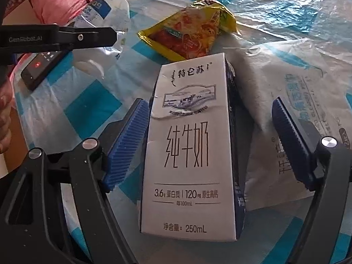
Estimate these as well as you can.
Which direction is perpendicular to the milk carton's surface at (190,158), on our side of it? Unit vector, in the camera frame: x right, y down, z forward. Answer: [-0.41, -0.39, -0.83]
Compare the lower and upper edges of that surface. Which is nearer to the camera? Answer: The lower edge
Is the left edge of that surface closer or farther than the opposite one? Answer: Farther
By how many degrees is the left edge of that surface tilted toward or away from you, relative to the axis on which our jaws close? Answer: 16° away from me
